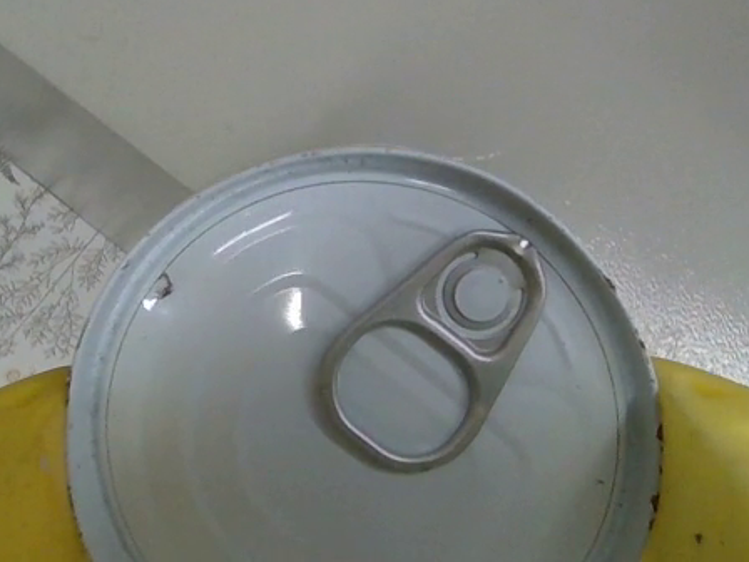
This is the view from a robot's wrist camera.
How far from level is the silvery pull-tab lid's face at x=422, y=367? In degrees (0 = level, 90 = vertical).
22 degrees
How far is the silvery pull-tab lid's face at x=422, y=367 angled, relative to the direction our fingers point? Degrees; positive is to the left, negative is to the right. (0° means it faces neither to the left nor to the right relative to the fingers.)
-2
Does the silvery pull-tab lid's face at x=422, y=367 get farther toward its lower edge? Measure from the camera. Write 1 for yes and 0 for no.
1
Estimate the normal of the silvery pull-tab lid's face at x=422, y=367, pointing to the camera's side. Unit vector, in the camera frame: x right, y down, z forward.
[0.05, 0.18, -0.98]
